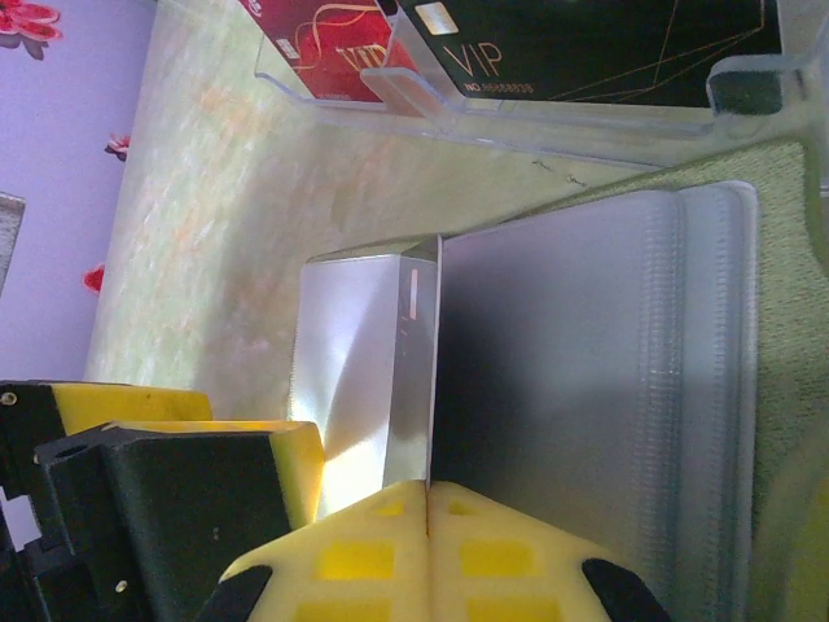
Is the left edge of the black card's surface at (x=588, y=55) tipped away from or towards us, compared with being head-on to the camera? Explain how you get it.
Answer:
Normal (right, down, forward): (-0.55, 0.83, -0.07)
Result: Away from us.
